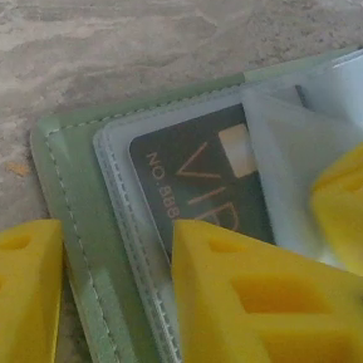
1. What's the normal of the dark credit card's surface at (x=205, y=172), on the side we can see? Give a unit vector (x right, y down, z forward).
[0.45, -0.16, -0.88]
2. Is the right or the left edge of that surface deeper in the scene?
The right edge
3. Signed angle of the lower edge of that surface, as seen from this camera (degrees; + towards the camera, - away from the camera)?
12
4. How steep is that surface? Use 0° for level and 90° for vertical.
3°
